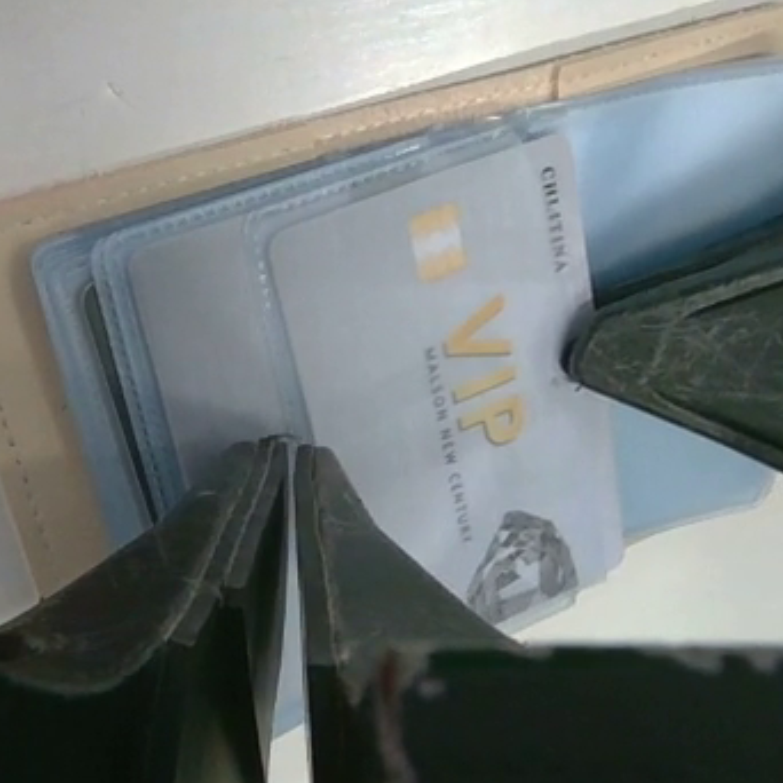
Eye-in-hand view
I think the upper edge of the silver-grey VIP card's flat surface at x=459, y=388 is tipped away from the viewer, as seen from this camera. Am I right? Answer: No
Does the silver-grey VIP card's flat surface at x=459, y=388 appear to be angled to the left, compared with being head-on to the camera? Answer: No
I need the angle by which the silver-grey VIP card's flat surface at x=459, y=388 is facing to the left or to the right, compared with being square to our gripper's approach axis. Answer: Right by 28 degrees
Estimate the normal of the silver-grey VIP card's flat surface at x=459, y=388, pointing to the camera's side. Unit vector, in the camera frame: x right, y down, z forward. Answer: (0.46, 0.33, -0.82)
